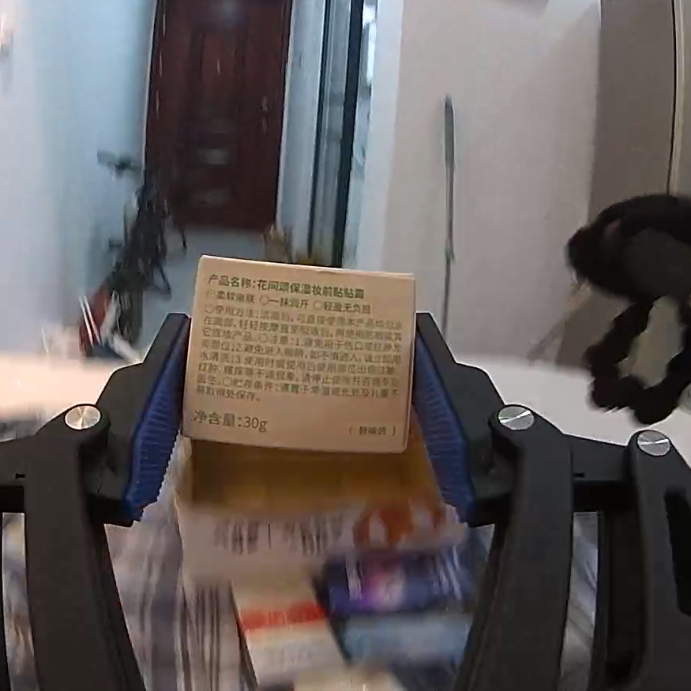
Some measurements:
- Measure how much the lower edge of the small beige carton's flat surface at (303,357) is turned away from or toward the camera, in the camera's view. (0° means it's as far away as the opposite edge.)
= Toward the camera by 3°
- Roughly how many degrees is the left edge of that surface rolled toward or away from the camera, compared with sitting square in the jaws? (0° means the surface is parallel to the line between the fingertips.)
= Toward the camera by 3°
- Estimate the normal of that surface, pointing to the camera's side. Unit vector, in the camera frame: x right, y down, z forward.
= x=0.15, y=-0.08, z=-0.99
